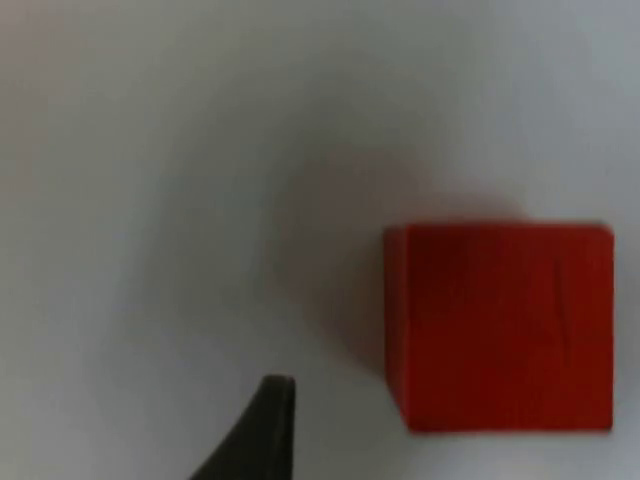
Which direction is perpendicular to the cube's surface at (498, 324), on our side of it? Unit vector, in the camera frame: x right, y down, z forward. x=0.00, y=-0.06, z=-1.00
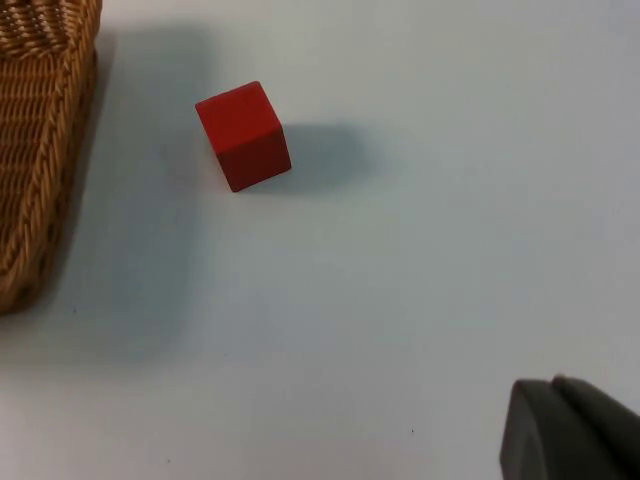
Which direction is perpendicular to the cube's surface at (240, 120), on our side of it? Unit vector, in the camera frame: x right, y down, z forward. x=-0.09, y=-0.47, z=-0.88
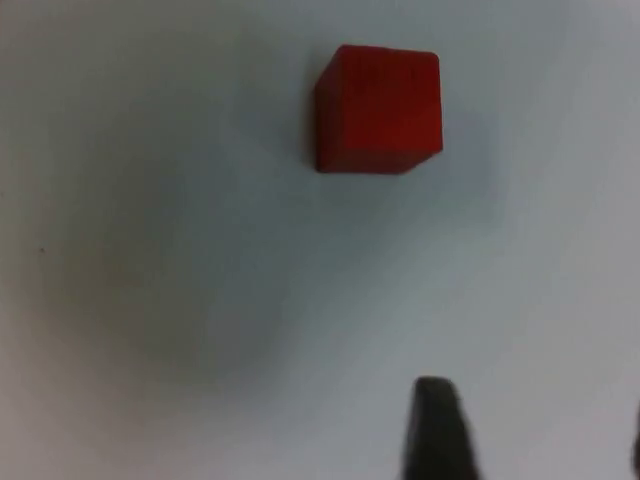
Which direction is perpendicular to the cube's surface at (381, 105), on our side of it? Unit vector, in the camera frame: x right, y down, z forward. x=0.26, y=-0.15, z=-0.95
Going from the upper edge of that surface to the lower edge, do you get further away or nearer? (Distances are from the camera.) Nearer
